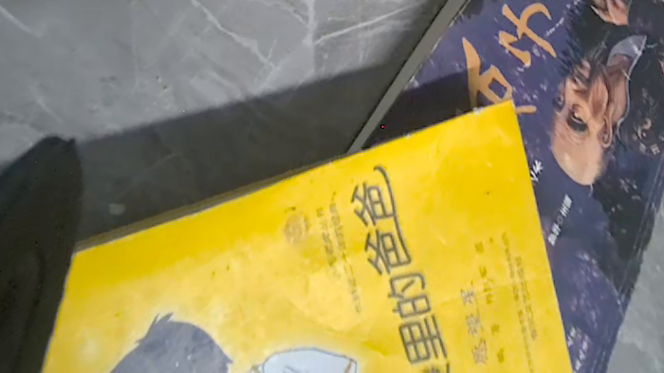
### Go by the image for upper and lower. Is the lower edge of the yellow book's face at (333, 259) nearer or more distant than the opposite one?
more distant

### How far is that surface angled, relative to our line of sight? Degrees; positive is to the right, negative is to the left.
24

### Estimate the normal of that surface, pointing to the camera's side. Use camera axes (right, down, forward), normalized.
x=0.39, y=0.17, z=-0.90

